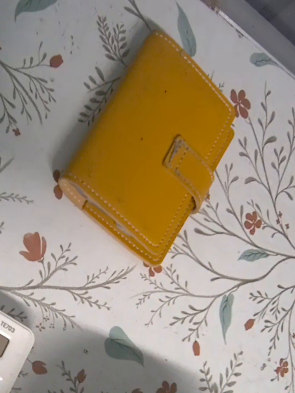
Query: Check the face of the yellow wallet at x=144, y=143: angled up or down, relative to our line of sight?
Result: up
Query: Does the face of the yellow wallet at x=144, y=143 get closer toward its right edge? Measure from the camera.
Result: no
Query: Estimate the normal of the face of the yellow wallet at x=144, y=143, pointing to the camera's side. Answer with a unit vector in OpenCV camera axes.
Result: x=0.50, y=-0.25, z=-0.83
